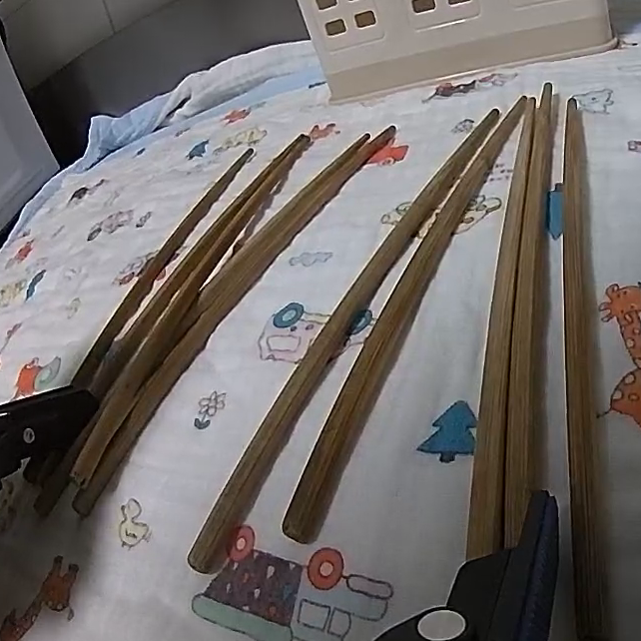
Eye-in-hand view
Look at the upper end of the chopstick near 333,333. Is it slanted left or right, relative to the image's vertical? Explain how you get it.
Ends: upper 497,111; lower 199,572
Result: Right
